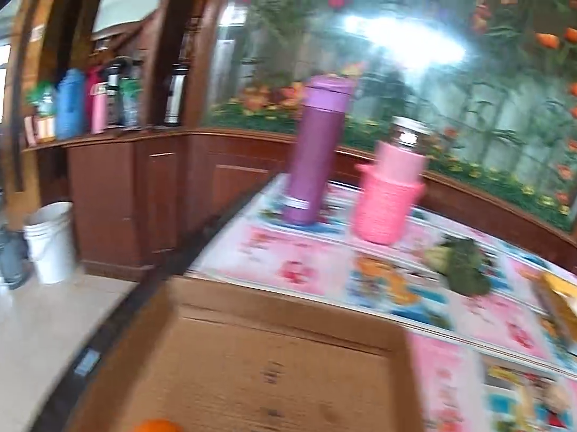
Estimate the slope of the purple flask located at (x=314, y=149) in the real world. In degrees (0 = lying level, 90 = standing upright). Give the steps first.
Ends: upper (x=331, y=75); lower (x=300, y=224)
Axis, lower to upper (right, down, forward): (0.12, -0.92, -0.37)
Up: (0.15, -0.91, -0.37)
Result: 88 deg
